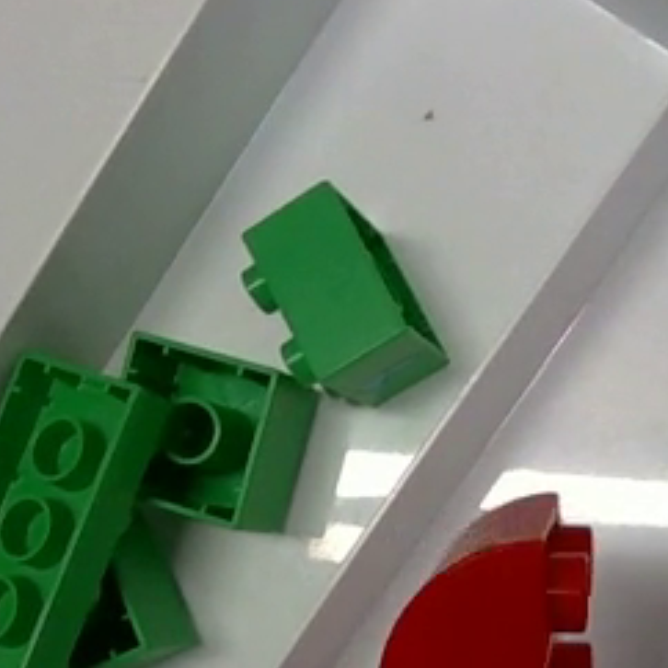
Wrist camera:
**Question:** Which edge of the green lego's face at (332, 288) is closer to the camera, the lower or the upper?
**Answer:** The lower edge.

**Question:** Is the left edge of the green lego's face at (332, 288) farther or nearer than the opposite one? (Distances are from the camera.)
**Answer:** Farther.

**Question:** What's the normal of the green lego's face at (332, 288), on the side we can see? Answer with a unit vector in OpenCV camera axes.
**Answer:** x=-0.32, y=-0.21, z=-0.92

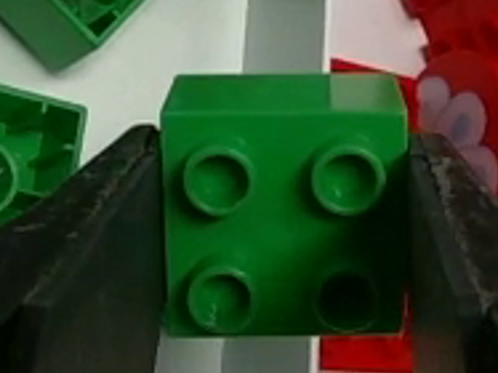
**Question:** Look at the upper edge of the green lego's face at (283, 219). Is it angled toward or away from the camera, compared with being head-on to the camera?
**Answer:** Toward the camera.

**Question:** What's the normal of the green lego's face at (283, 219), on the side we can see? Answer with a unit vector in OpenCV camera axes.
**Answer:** x=-0.08, y=0.32, z=-0.94

